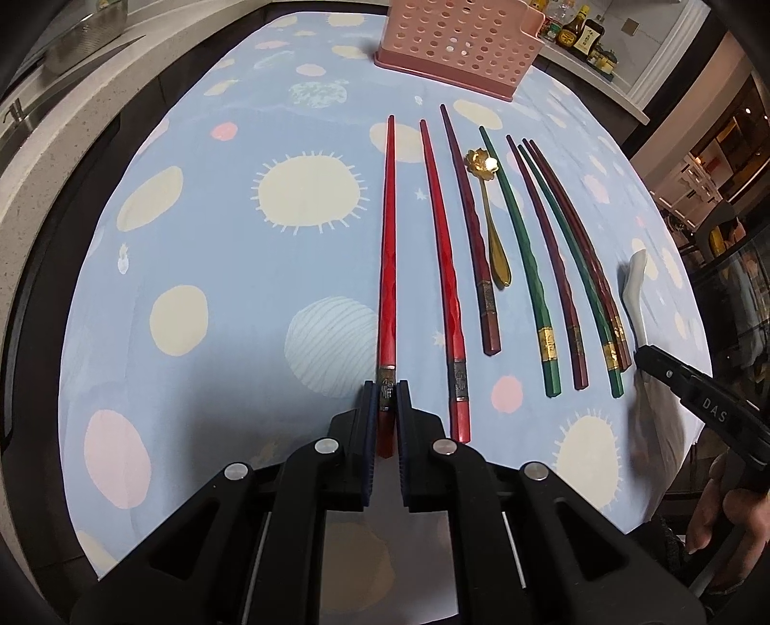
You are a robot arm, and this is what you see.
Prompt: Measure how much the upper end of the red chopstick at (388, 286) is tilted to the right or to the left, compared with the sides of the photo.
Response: 1 deg right

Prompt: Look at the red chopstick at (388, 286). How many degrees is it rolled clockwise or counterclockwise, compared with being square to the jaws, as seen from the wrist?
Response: 1 deg CW

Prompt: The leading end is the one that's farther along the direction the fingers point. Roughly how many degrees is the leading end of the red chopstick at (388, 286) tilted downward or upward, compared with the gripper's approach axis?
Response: 52 deg up

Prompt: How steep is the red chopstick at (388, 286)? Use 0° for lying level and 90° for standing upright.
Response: 1 deg

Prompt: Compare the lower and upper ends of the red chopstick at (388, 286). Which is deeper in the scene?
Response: upper

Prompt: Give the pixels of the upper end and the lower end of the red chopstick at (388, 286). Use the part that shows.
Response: (391, 115) and (384, 457)

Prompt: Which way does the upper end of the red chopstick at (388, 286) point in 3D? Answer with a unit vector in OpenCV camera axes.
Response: (0.02, -0.92, 0.39)

